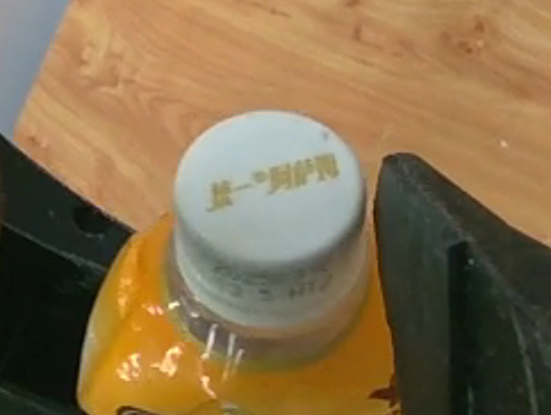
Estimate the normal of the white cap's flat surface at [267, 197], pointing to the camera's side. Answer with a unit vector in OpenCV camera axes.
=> [-0.04, -0.50, -0.86]
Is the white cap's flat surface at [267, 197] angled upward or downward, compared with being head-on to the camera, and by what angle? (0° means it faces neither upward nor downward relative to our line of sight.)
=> Up by 31°
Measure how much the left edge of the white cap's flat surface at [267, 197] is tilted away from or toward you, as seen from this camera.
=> Away by 3°
